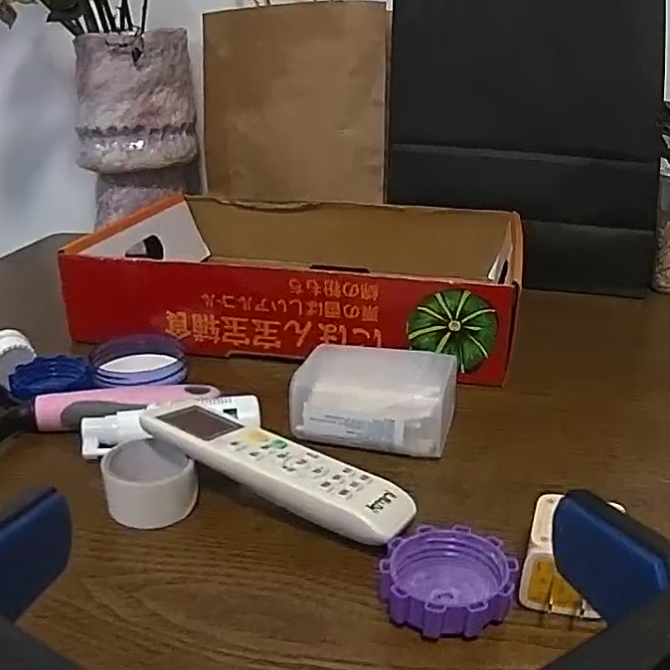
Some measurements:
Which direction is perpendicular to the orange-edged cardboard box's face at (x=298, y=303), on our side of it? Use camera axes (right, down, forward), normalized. [-0.23, 0.40, -0.89]
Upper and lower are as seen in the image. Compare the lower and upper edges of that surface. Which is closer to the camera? Upper.
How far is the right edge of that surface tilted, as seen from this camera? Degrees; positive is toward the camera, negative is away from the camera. 17
